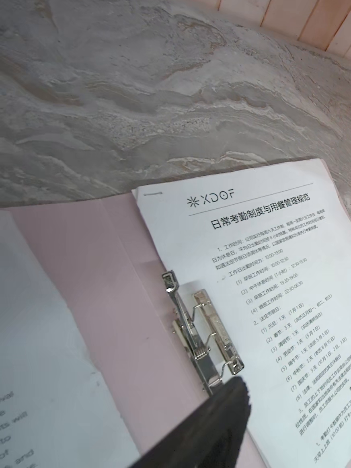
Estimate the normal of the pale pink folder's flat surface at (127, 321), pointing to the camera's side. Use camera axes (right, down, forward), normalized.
x=0.21, y=-0.37, z=-0.91
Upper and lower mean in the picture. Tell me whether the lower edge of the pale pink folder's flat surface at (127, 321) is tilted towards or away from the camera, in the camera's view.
towards
